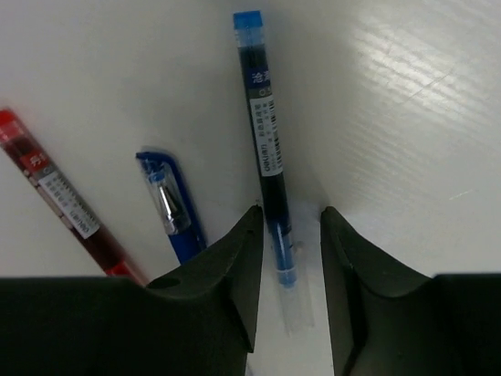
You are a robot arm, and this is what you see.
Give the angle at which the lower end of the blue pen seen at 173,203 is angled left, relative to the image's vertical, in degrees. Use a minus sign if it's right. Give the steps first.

Ends: lower 194,258; upper 153,147
Result: -20

